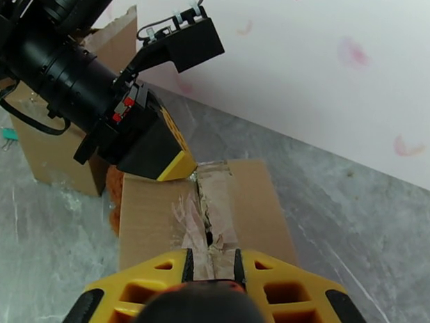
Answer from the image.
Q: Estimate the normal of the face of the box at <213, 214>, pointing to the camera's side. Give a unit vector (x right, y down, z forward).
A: (0.01, -0.72, -0.70)
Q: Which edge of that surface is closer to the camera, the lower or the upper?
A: lower
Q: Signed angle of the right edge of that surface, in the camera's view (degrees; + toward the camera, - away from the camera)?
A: -1
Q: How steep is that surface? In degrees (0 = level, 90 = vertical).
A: 3 degrees
